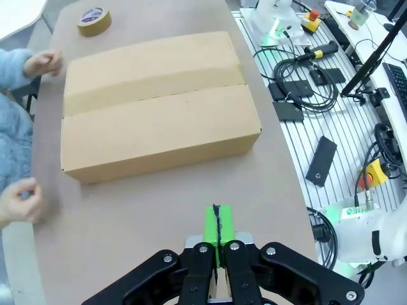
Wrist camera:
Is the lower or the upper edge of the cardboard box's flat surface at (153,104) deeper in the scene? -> The upper edge.
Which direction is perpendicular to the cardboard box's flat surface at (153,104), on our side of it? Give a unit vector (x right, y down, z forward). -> [0.05, -0.32, -0.95]
